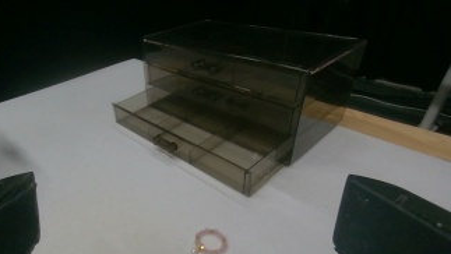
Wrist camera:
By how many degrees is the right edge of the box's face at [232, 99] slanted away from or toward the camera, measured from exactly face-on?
39° toward
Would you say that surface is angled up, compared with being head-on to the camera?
no
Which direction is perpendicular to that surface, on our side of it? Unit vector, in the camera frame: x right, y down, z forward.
[-0.61, 0.35, -0.71]
